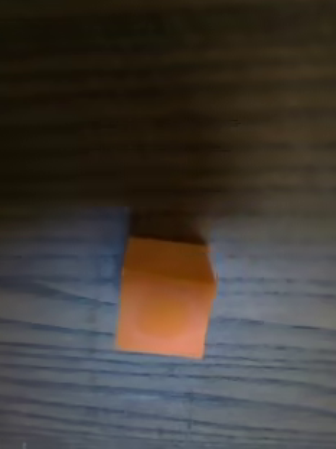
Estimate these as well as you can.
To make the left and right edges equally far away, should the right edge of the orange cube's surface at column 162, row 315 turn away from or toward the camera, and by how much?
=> Turn it toward the camera by 1°.
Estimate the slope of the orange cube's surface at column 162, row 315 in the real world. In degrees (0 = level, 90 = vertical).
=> 5°.
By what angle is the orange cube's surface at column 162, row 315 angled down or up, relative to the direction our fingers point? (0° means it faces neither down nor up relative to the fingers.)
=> Up by 20°.
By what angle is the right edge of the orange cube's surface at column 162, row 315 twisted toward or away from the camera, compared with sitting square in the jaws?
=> Away from the camera by 4°.
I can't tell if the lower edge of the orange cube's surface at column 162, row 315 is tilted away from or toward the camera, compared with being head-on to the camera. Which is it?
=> Away from the camera.
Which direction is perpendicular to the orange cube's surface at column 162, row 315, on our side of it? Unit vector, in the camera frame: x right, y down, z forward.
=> (0.02, 0.19, -0.98)
